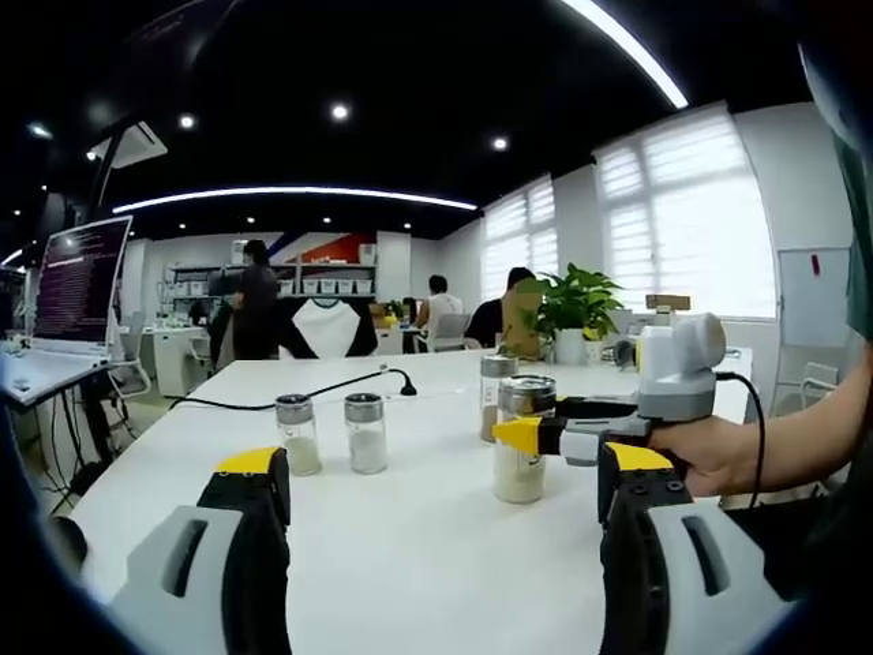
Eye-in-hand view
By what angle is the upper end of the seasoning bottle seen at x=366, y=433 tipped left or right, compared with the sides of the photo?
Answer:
Left by 6 degrees.
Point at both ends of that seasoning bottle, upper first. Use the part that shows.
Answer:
x=362, y=394 and x=371, y=472
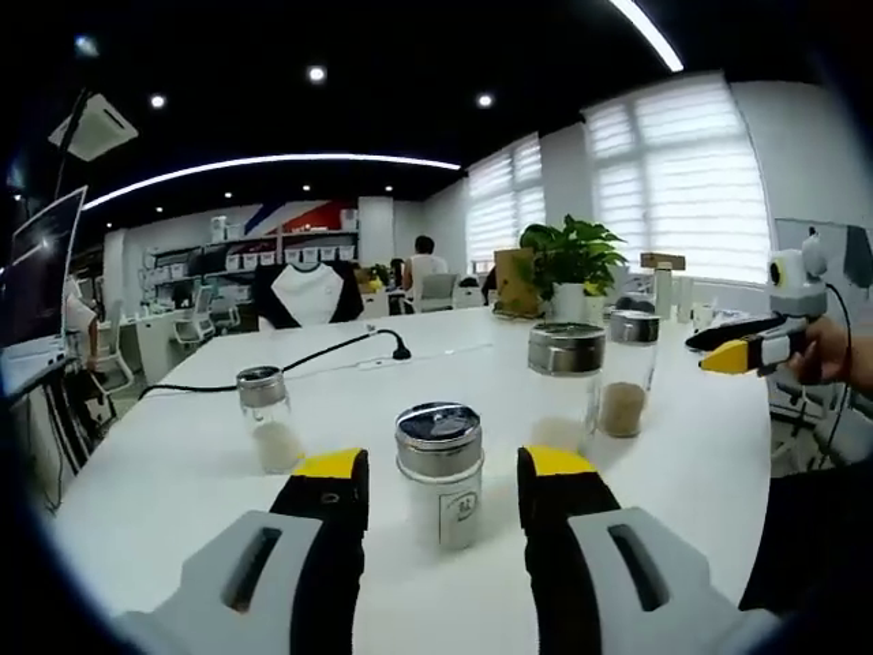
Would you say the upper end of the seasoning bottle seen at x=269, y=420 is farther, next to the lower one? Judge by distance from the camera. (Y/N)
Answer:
N
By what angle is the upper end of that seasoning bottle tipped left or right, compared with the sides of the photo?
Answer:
Left by 17 degrees.
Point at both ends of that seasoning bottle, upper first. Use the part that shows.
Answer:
x=256, y=367 and x=287, y=471
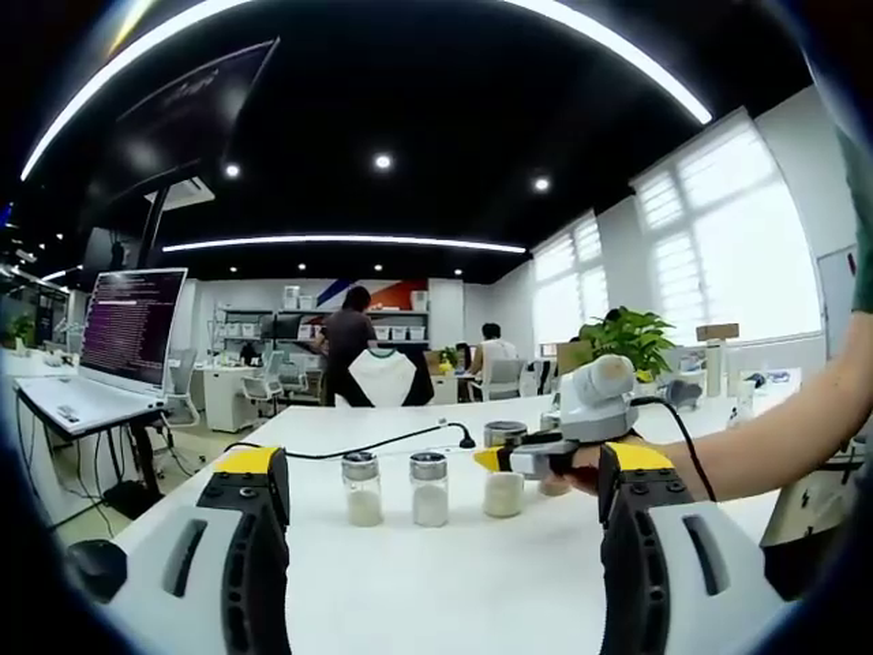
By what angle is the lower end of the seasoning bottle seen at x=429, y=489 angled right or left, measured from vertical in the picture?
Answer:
Right by 3 degrees.
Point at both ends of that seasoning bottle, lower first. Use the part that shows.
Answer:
x=431, y=526 and x=427, y=452
